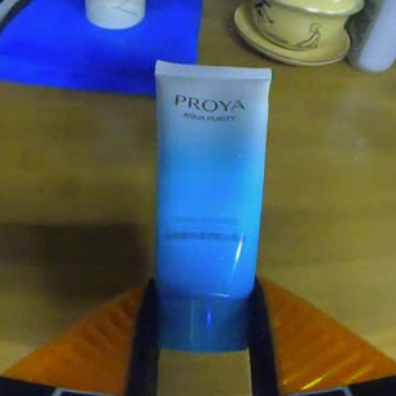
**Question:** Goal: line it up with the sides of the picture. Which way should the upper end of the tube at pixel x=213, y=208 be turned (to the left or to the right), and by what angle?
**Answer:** Turn it left by 2 degrees.

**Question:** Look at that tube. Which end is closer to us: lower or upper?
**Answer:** Upper.

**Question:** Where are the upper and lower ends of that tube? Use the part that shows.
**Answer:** x=218, y=63 and x=206, y=352

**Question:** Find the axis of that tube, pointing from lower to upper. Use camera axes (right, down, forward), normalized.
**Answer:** x=0.03, y=-0.96, z=-0.26

